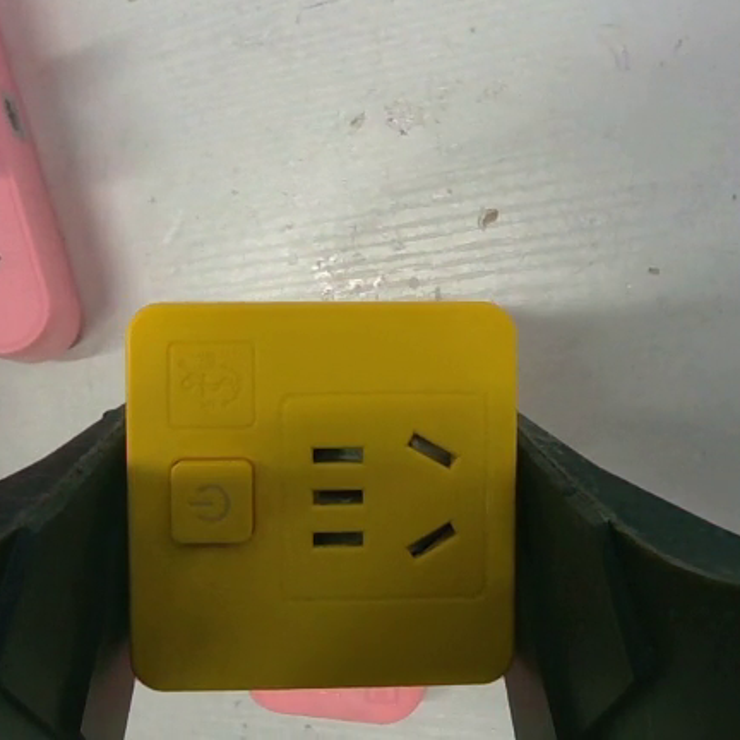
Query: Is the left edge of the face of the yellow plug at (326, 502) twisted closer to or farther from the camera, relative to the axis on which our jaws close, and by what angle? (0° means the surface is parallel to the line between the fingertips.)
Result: 1° closer
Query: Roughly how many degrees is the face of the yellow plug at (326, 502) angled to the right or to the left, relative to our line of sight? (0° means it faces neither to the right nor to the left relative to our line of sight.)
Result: 0°
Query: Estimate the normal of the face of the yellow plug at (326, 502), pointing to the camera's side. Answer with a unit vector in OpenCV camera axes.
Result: x=0.06, y=0.06, z=-1.00
